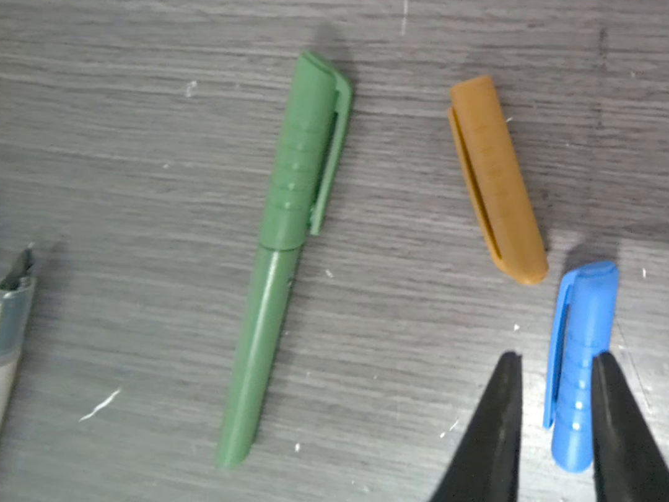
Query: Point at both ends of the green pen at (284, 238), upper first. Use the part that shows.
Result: (331, 58) and (225, 467)
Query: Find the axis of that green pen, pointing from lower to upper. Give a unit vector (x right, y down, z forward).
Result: (0.18, -0.86, -0.48)
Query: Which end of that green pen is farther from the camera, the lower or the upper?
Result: lower
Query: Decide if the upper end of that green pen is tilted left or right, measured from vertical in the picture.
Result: right
